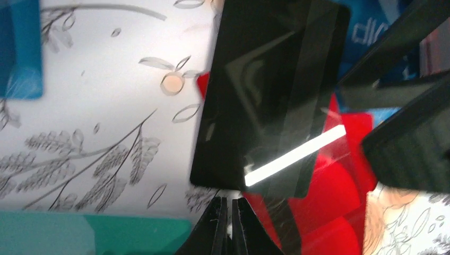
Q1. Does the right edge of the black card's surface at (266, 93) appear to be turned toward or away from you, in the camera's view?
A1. Away from me

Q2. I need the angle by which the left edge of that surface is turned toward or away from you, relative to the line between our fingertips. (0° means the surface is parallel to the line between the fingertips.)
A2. Toward me by 12 degrees

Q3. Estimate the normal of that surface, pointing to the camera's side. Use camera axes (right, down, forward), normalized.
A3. (0.18, 0.11, -0.98)

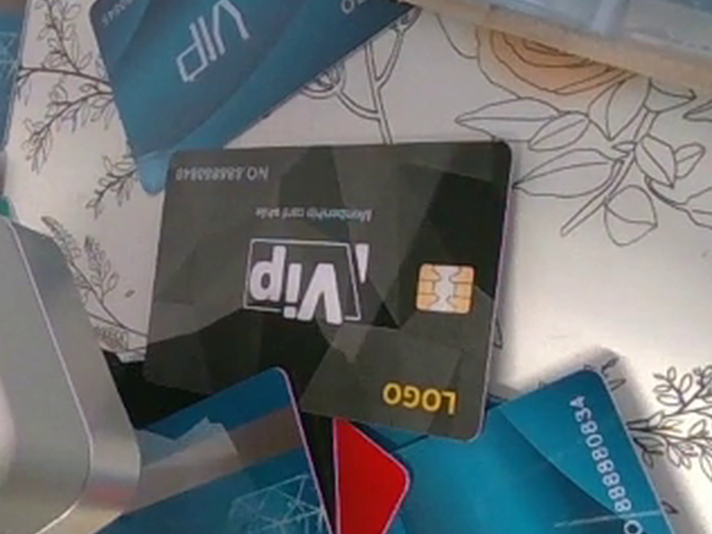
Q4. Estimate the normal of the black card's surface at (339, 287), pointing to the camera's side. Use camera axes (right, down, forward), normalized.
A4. (-0.54, -0.14, -0.83)

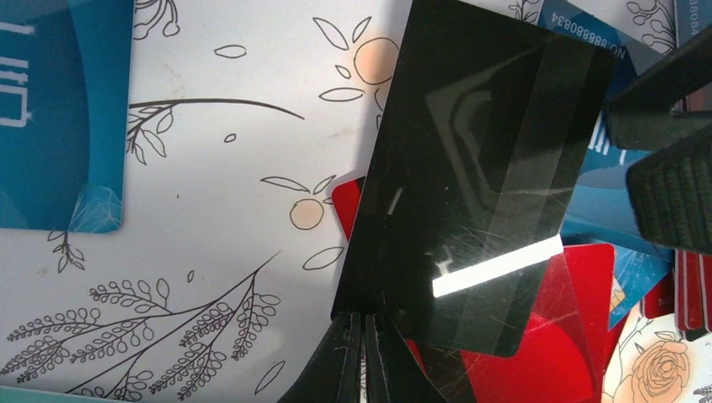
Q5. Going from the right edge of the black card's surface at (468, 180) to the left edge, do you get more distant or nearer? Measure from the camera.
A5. Nearer

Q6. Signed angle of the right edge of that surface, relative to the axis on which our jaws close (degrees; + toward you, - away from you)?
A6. -5

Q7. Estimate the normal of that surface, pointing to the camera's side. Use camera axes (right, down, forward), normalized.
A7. (0.07, 0.16, -0.98)

